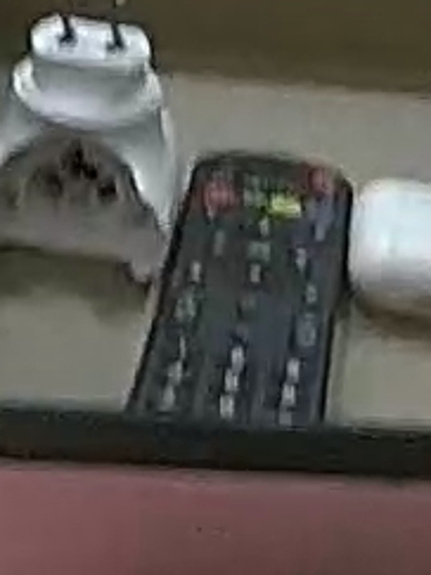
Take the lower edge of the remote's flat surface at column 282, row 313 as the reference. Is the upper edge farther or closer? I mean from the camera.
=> Farther
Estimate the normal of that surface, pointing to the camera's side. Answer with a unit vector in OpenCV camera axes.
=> x=0.13, y=-0.80, z=-0.59
